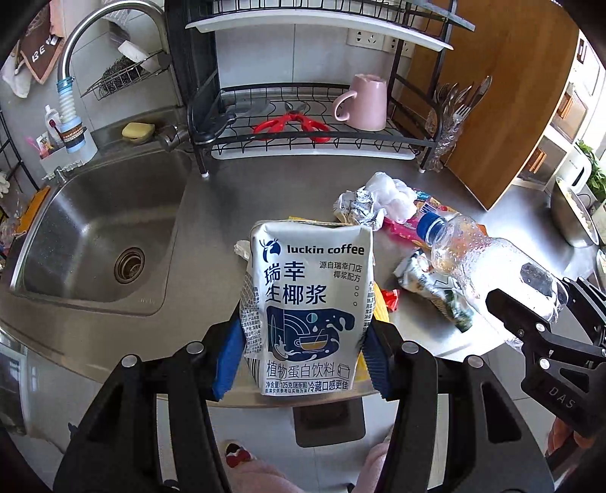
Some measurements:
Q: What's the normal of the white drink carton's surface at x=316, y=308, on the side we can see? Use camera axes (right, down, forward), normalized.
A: x=-0.05, y=0.20, z=-0.98
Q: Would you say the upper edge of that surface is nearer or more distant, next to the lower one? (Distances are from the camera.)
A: nearer
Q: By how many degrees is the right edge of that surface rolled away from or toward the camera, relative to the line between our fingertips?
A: toward the camera by 3 degrees
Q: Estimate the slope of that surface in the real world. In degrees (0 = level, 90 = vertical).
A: 45 degrees
